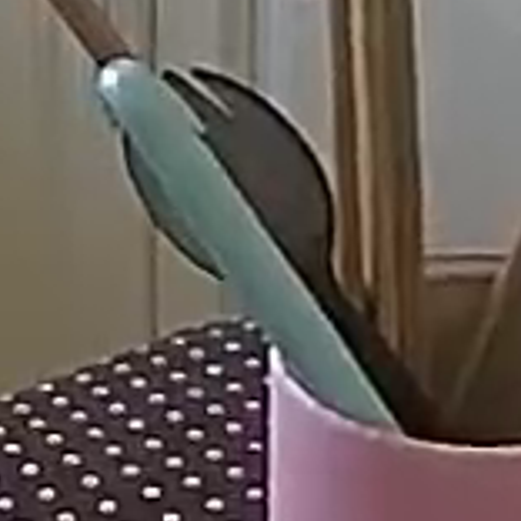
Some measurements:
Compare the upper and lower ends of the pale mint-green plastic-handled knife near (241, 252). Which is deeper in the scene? the lower end
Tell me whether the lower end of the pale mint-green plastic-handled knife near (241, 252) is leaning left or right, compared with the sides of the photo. right
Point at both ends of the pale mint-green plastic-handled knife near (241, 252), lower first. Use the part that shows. (382, 438) and (101, 65)
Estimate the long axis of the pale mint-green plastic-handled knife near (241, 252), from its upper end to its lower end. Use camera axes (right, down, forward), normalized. (0.58, 0.78, 0.23)
